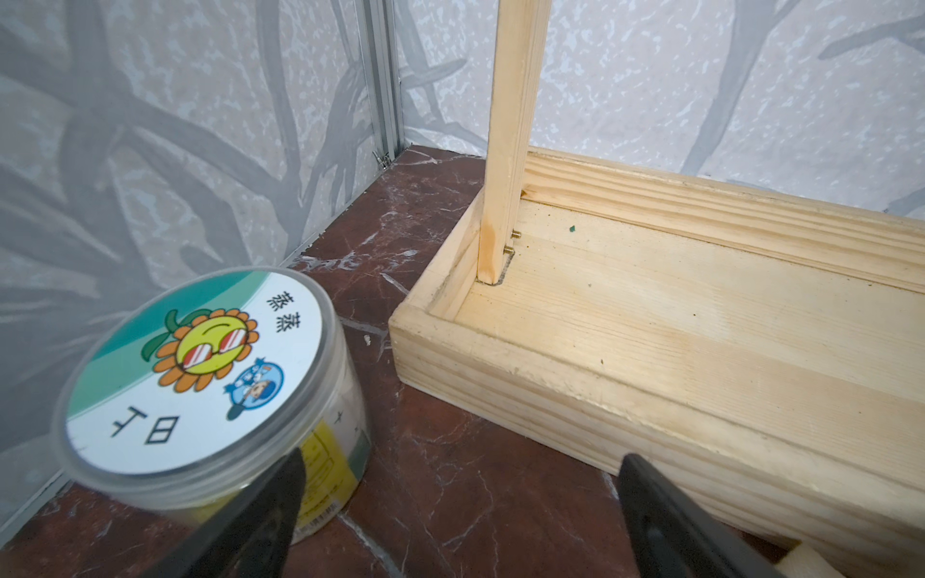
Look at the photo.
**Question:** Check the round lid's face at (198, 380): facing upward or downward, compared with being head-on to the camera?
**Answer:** up

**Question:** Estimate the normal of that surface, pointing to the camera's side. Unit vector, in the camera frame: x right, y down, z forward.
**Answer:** (0.03, -0.71, -0.71)

